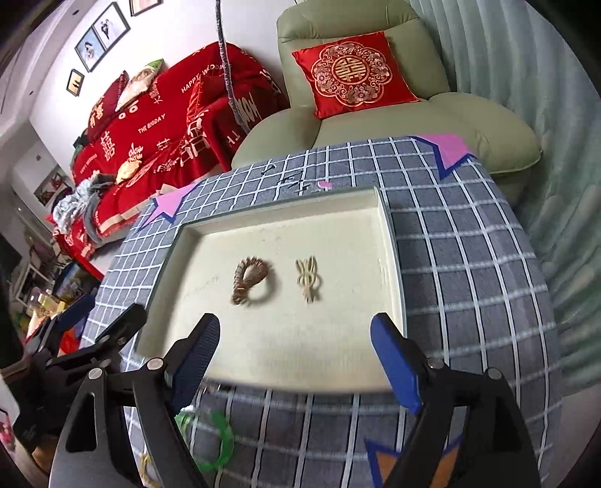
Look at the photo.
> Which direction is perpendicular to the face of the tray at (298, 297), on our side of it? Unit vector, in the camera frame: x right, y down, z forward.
[-0.29, -0.61, -0.74]
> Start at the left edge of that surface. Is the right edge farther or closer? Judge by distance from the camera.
Closer
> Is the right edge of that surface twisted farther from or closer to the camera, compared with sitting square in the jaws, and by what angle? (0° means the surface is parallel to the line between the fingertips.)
18° closer
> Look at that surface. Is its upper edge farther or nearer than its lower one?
Farther
